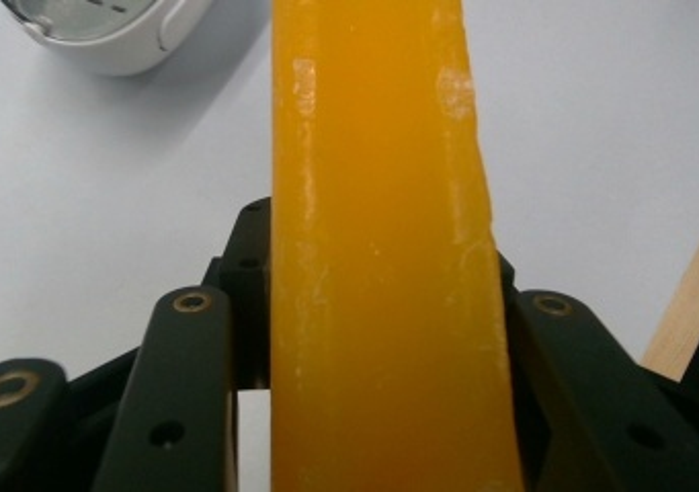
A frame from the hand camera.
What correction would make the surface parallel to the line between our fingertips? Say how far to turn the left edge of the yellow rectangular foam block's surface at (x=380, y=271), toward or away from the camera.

0 degrees

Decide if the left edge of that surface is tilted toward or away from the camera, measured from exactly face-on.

toward

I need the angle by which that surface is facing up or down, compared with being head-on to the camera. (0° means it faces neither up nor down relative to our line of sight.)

up by 12 degrees

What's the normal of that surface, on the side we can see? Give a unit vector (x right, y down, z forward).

x=0.08, y=-0.27, z=-0.96

